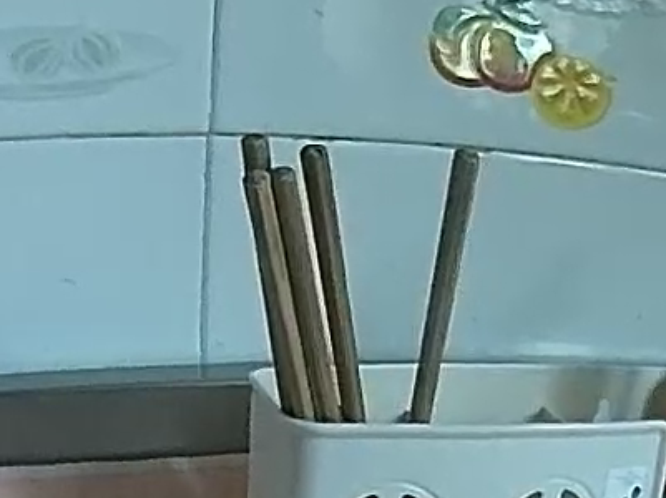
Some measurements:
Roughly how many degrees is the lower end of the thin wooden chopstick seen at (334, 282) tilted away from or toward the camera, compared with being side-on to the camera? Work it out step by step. Ends: lower (354, 423); upper (313, 142)
Axis, upper to lower (right, down, forward): x=0.12, y=0.86, z=0.50
Result: away from the camera by 33°
